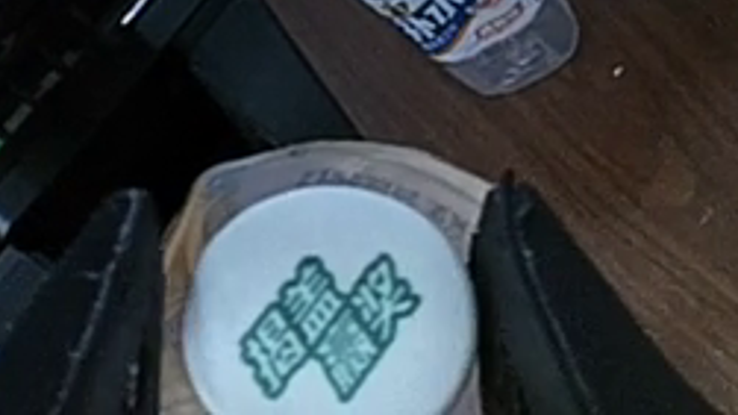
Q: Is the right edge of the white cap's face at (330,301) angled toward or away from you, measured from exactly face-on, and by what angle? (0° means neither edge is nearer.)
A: Toward by 2 degrees
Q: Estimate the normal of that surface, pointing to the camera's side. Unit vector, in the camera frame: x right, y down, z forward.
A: (0.01, -0.07, -1.00)
